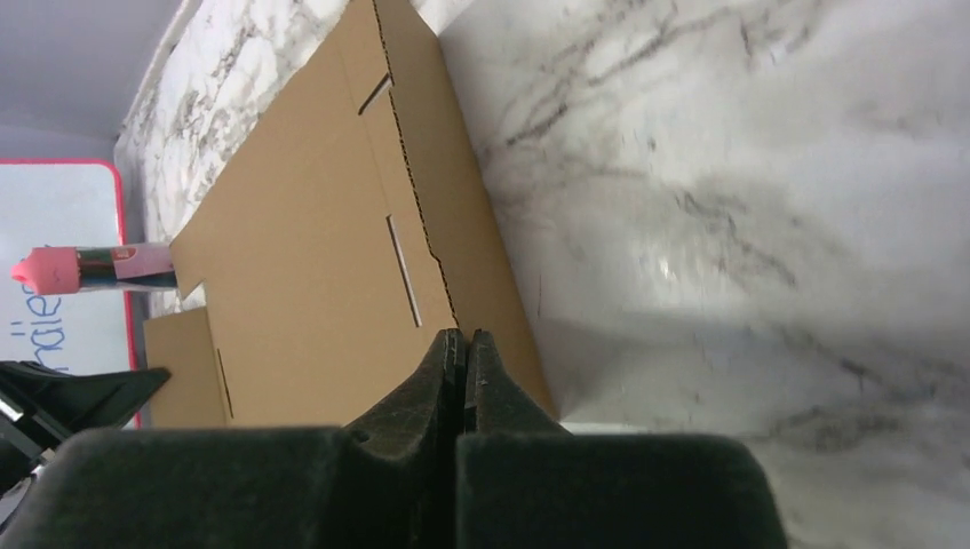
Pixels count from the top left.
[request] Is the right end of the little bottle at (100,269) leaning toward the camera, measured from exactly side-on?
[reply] no
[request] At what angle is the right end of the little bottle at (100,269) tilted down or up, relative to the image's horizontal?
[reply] 3° up
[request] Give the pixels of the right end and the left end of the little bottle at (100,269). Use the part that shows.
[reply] (175,266) and (11,273)
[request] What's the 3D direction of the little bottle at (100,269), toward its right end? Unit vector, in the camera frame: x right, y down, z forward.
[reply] (0.68, -0.07, 0.73)
